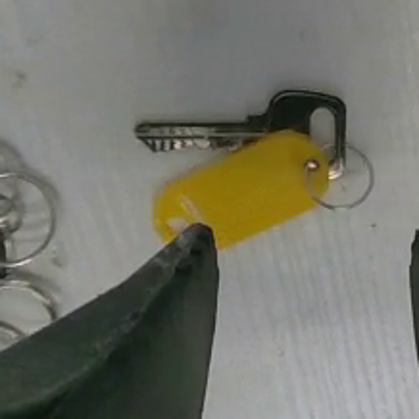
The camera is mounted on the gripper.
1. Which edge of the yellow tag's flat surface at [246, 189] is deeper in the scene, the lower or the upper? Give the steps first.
Normal (right, down, forward): x=-0.14, y=0.42, z=-0.90
Result: the lower edge
